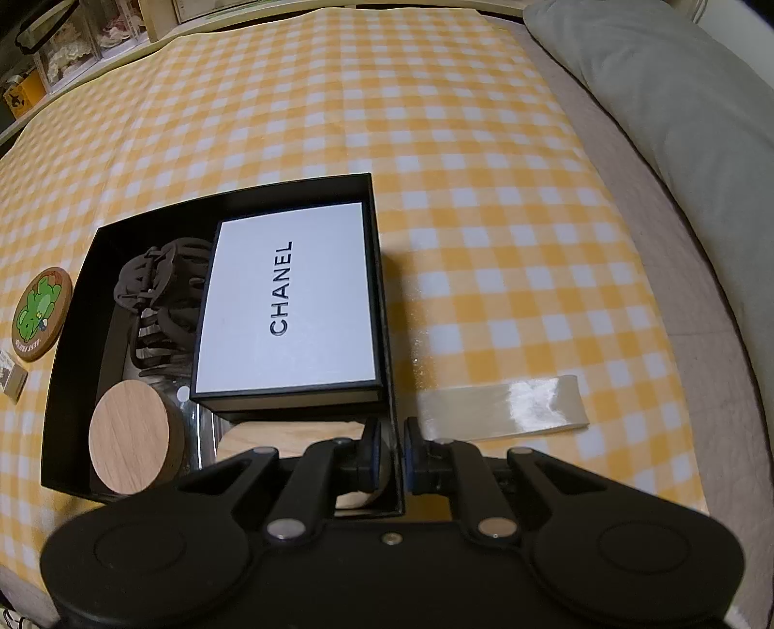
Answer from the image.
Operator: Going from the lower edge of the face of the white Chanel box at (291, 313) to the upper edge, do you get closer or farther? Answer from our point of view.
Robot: farther
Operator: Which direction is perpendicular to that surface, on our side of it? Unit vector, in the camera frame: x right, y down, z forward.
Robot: x=-0.02, y=-0.46, z=-0.89
